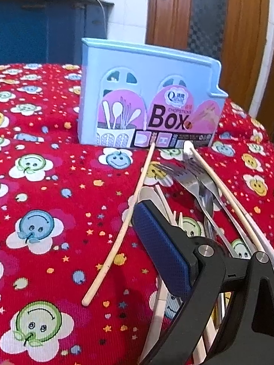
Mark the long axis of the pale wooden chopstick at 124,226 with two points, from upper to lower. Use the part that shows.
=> 153,140 and 85,306
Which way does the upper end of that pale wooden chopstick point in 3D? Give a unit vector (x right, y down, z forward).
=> (0.22, -0.62, 0.75)
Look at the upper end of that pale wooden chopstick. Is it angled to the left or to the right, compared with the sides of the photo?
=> Right.
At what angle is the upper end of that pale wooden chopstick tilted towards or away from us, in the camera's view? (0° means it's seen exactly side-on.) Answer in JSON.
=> {"direction": "away", "degrees": 45}
